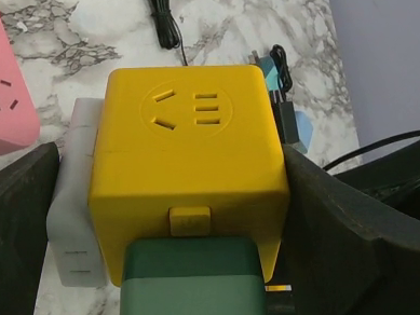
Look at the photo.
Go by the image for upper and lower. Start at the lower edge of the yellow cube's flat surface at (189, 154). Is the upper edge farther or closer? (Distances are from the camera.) farther
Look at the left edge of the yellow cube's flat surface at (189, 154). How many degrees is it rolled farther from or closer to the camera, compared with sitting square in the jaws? farther by 1°
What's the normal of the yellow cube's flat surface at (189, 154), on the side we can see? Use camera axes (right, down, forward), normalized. (0.03, -0.64, -0.77)
